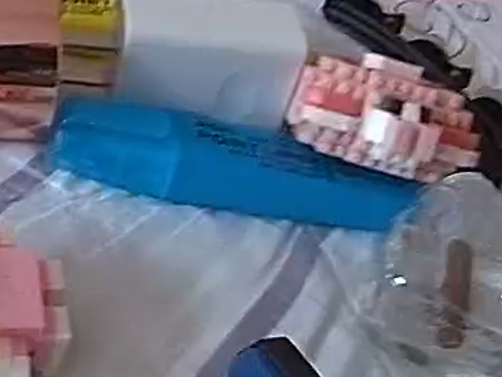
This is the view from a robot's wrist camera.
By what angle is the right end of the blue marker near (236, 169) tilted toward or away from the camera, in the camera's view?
15° away
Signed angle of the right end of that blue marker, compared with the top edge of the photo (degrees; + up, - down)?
-13
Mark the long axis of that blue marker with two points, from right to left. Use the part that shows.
(413, 210) and (56, 129)
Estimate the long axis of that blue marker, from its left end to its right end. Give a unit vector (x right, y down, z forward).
[0.94, 0.21, 0.26]
